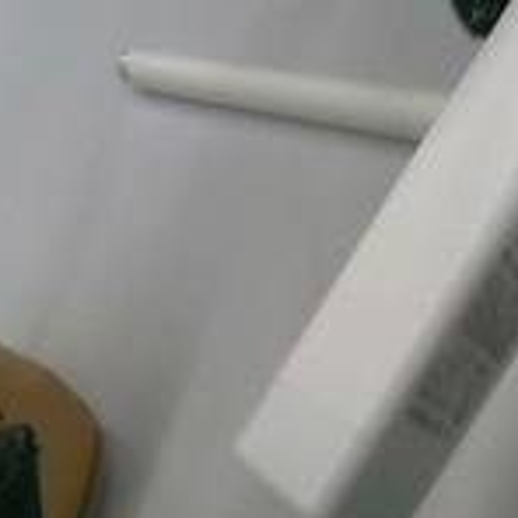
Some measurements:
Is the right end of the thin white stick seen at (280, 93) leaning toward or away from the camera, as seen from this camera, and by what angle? 43 degrees toward.
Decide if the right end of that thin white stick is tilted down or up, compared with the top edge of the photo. Down.
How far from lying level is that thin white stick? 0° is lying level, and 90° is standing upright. 1 degree.
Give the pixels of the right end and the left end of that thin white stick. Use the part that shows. (441, 122) and (117, 65)
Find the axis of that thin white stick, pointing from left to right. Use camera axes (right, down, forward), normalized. (0.72, 0.25, -0.64)
